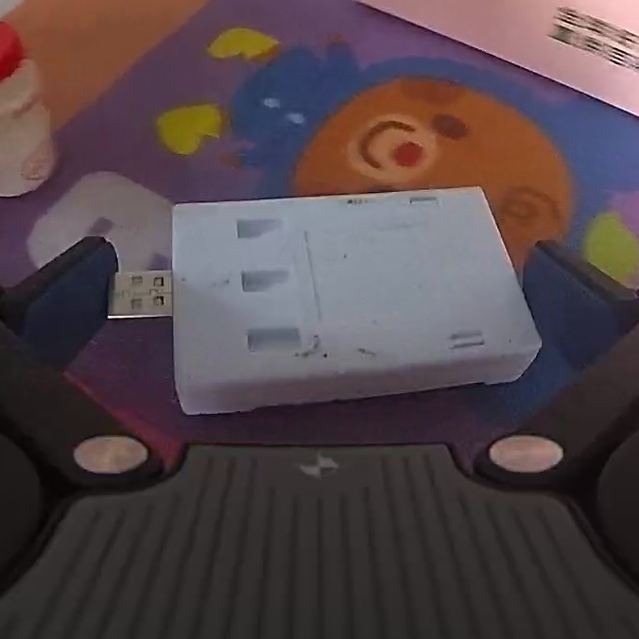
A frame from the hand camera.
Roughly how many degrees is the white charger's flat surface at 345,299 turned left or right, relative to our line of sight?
5 deg right
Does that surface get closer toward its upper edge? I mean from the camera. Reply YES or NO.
NO
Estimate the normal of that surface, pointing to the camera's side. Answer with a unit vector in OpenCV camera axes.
(0.05, -0.50, -0.86)
